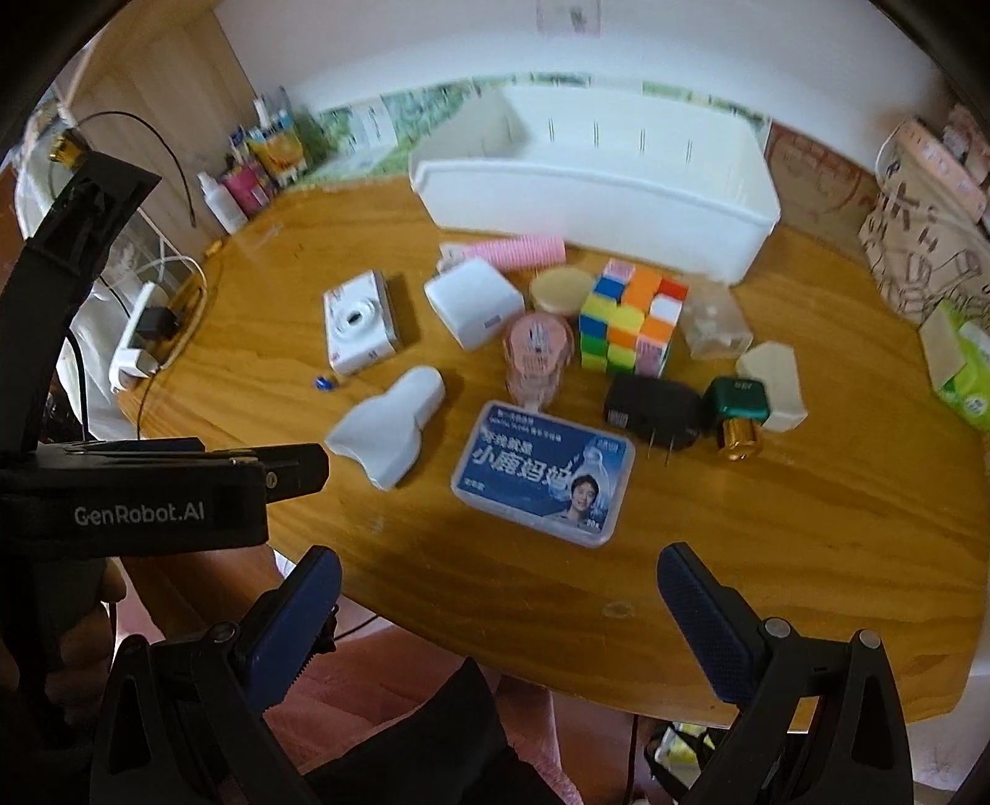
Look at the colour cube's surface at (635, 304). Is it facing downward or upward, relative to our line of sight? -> upward
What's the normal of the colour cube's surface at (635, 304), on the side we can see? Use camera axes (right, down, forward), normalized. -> [-0.18, -0.44, -0.88]
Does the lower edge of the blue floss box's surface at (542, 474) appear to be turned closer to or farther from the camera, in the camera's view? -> closer to the camera
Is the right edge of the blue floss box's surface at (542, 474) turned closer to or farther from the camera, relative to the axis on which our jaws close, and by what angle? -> 10 degrees closer to the camera
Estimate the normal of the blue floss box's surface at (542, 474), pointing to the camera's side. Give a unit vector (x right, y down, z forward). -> [-0.18, -0.45, -0.87]
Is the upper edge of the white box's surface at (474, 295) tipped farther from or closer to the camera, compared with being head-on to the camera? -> farther from the camera
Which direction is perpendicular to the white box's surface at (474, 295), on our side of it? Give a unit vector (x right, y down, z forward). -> [-0.15, -0.44, -0.88]
